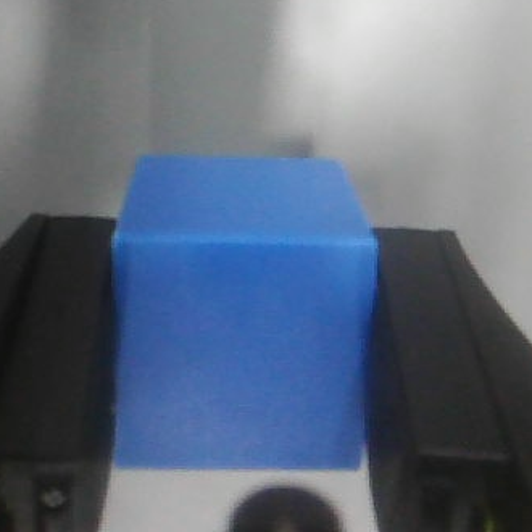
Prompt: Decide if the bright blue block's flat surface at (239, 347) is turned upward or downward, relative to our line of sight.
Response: downward

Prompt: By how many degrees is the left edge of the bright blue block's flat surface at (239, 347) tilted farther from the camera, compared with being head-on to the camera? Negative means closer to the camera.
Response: -3

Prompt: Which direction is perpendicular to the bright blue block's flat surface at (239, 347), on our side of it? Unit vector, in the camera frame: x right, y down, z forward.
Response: x=0.07, y=0.46, z=-0.89

